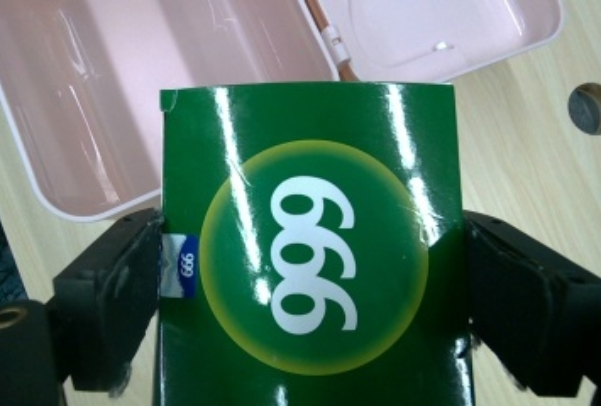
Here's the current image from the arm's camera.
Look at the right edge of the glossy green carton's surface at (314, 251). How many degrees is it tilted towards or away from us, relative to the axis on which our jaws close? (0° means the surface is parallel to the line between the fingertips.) 2° towards
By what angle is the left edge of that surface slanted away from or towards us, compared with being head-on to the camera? 5° towards
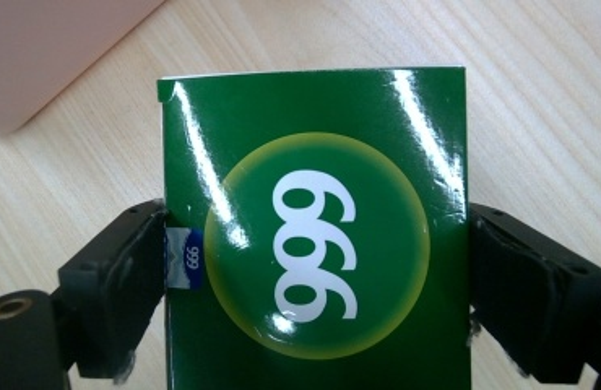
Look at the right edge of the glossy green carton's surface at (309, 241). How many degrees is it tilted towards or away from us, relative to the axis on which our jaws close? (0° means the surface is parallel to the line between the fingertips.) 2° towards
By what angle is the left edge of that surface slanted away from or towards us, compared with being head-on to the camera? 3° towards
